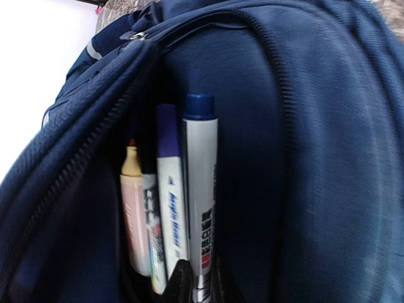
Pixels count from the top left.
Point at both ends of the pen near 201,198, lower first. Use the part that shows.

199,302 and 203,94

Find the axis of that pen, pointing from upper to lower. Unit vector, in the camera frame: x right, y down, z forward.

x=-0.01, y=0.98, z=0.19

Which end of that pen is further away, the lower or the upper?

The lower end

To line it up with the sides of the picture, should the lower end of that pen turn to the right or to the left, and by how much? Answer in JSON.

{"turn": "right", "degrees": 1}

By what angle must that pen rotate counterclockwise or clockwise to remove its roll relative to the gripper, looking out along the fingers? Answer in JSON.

{"turn": "CCW", "degrees": 2}

